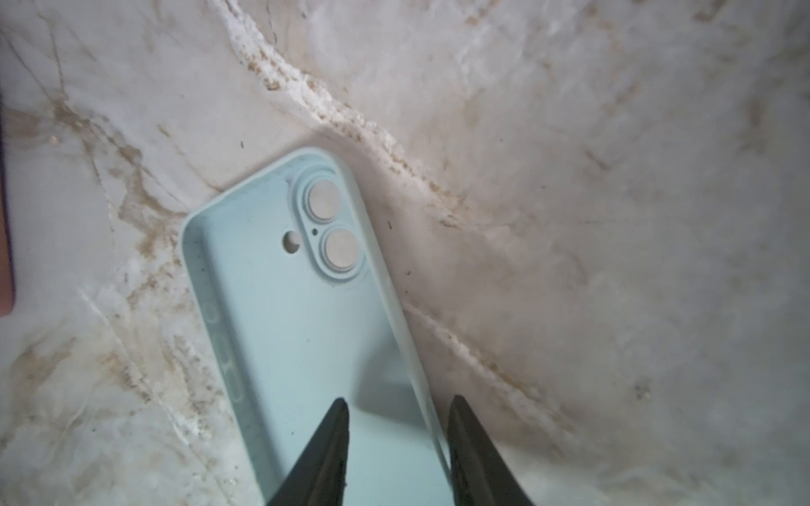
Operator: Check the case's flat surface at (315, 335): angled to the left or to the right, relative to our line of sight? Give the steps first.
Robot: Normal (right, down, forward): [-0.23, 0.08, -0.97]
Result: To the left.
